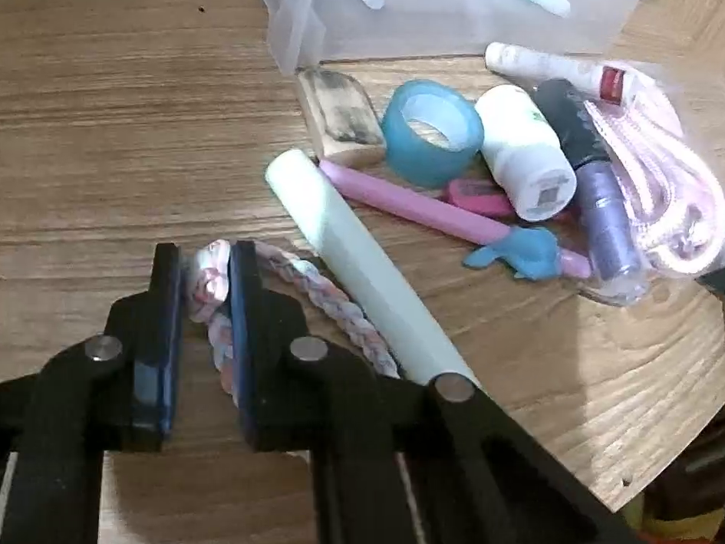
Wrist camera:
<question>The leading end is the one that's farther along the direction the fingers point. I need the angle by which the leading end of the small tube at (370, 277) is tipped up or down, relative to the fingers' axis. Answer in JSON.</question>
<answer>{"direction": "up", "degrees": 32}</answer>
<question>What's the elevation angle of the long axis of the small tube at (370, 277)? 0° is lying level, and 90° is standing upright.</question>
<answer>4°</answer>
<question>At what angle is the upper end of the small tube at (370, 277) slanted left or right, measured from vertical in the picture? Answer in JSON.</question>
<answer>{"direction": "left", "degrees": 38}</answer>
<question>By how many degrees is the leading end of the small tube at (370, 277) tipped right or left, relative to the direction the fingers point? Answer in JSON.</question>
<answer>{"direction": "left", "degrees": 31}</answer>
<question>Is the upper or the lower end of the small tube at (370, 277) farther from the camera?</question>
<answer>upper</answer>
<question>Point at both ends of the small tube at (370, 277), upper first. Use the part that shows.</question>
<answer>(275, 158) and (461, 397)</answer>
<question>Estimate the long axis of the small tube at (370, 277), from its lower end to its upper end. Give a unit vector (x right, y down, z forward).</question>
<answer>[-0.60, -0.77, 0.22]</answer>
